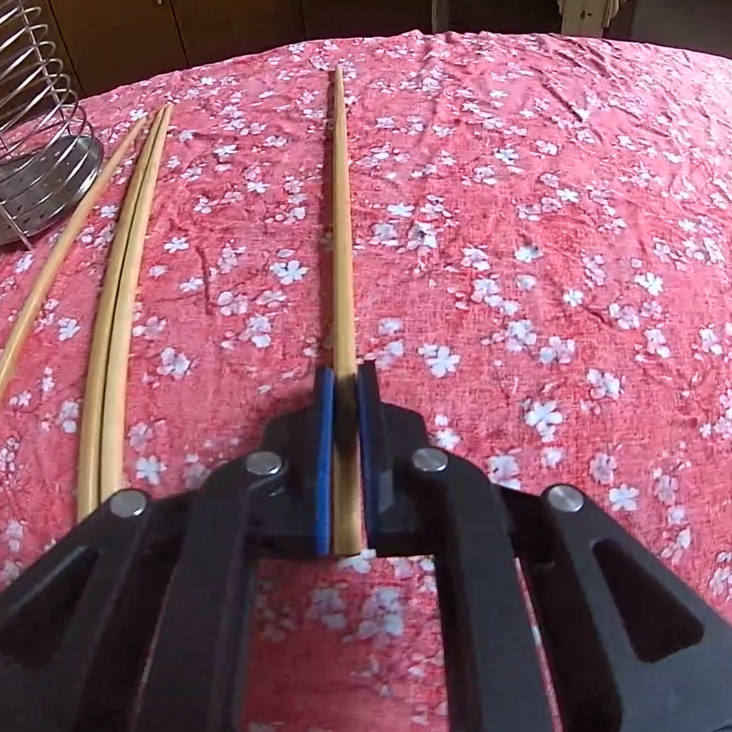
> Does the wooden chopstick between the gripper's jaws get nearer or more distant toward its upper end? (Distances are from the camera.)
more distant
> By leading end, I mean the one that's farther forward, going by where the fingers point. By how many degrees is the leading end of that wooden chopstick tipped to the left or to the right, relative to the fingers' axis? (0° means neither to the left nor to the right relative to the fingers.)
left by 1 deg
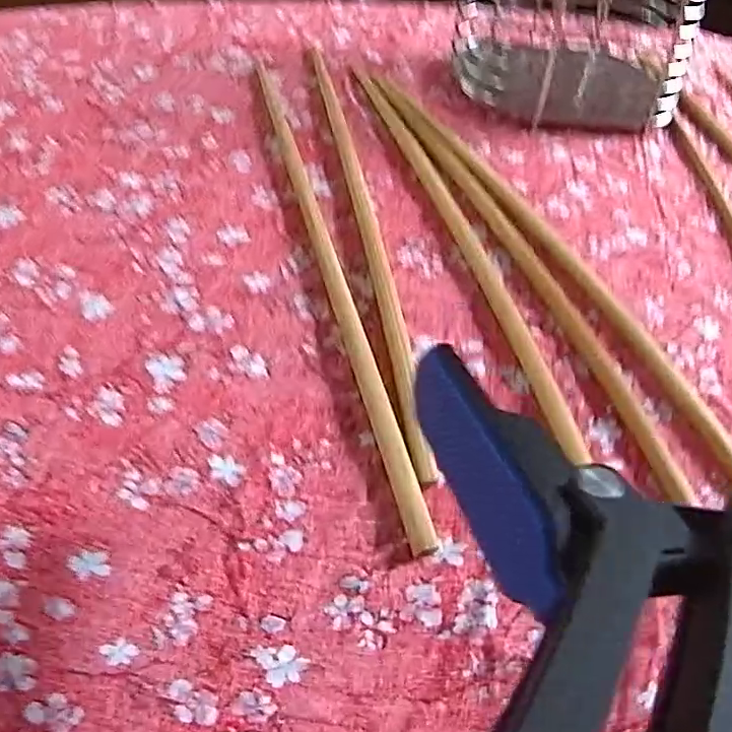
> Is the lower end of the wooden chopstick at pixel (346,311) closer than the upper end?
yes
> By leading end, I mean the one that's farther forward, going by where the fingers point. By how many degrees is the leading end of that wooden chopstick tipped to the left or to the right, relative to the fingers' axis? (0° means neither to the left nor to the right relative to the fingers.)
left by 5 deg
